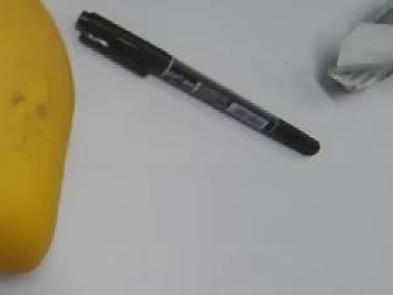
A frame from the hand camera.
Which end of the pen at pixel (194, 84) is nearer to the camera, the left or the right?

left

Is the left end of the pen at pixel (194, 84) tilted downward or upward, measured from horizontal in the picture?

up

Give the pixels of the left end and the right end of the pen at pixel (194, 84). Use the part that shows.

(77, 21) and (318, 150)

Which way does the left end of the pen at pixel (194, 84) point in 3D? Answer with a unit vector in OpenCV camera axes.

x=-0.81, y=-0.46, z=-0.36

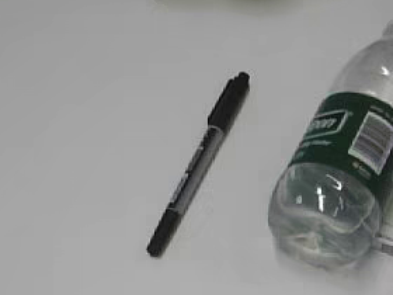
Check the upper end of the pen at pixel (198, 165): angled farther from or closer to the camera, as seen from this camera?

farther

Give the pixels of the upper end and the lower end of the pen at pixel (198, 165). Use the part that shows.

(245, 73) and (151, 256)

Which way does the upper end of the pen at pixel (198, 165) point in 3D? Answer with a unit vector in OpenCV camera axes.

x=0.40, y=-0.74, z=0.54

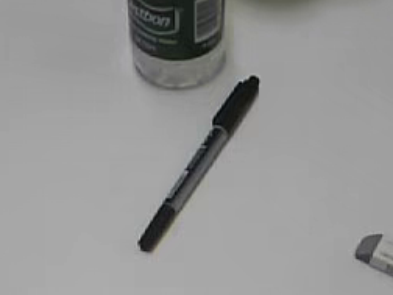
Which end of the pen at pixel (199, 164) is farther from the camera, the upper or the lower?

upper

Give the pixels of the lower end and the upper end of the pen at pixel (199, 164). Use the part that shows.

(143, 250) and (256, 76)

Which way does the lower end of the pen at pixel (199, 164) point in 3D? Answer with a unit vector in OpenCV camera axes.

x=-0.45, y=0.68, z=-0.58

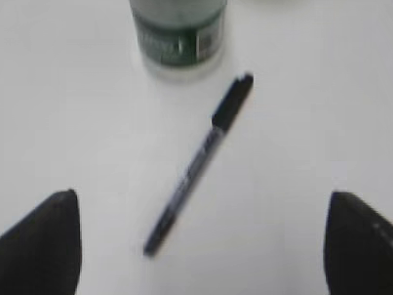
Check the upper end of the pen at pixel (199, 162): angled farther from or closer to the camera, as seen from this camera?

farther

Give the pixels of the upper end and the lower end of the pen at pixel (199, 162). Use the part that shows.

(248, 73) and (147, 256)

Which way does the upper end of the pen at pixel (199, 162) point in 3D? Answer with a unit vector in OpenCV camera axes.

x=0.48, y=-0.84, z=0.26

